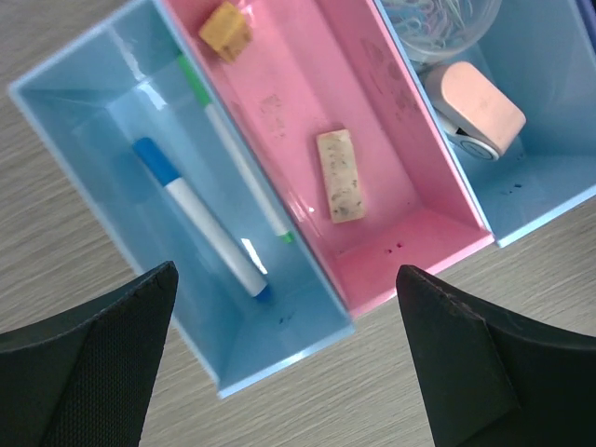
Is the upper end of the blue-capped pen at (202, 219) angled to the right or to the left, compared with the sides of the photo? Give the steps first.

Ends: upper (138, 140); lower (262, 292)
Result: Left

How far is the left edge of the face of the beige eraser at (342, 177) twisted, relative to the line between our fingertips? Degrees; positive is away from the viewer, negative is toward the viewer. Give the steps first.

Normal (right, down, forward): x=-0.01, y=0.22, z=-0.98
Line between the fingertips: x=1.00, y=0.00, z=0.01
Result: 1

